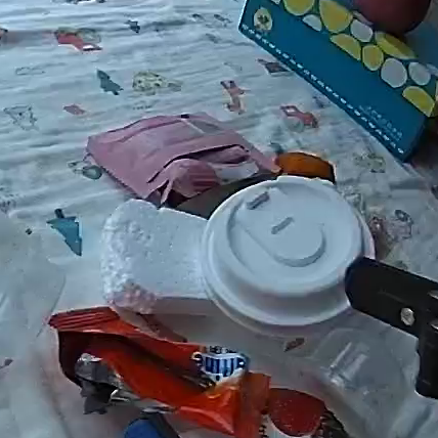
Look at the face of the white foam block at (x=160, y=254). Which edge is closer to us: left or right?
The left edge.
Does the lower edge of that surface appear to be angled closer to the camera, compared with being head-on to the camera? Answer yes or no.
Yes.
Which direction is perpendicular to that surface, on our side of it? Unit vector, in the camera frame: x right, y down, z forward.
[0.46, -0.68, -0.58]
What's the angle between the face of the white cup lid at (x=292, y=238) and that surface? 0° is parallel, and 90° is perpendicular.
31°.
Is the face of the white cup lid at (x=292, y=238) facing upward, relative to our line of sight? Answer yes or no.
Yes.
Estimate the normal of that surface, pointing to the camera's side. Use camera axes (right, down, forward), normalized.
[-0.04, -0.68, -0.73]
